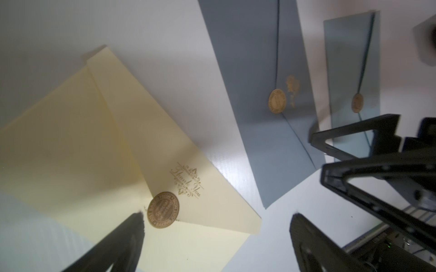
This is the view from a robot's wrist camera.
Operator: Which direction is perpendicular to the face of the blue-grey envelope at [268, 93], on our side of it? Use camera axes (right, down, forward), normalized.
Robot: x=0.36, y=0.14, z=-0.92
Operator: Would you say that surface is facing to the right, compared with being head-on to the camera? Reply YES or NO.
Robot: YES
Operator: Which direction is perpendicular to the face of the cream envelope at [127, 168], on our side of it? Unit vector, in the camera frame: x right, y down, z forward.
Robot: x=0.35, y=0.15, z=-0.92
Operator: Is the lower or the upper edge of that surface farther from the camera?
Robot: lower
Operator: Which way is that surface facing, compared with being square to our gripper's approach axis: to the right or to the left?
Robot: right
